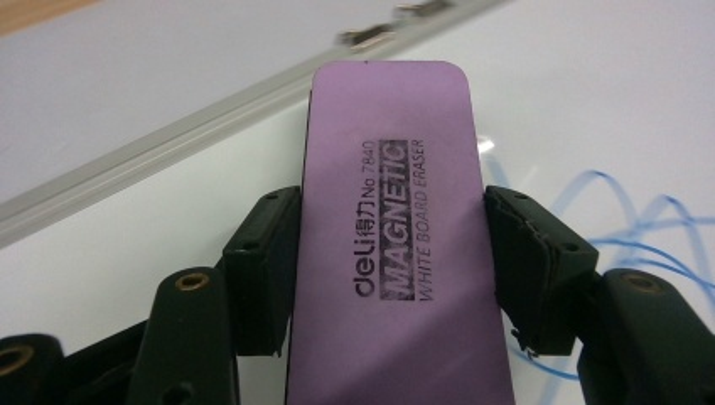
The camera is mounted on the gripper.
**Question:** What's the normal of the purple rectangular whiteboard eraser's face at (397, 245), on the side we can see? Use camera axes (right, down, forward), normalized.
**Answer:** x=0.00, y=-0.40, z=-0.92

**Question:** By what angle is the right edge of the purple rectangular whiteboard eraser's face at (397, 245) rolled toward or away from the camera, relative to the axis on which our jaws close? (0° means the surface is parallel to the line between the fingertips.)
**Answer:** 0°.

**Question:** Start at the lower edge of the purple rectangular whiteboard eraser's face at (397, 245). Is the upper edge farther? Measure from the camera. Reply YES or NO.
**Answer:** YES

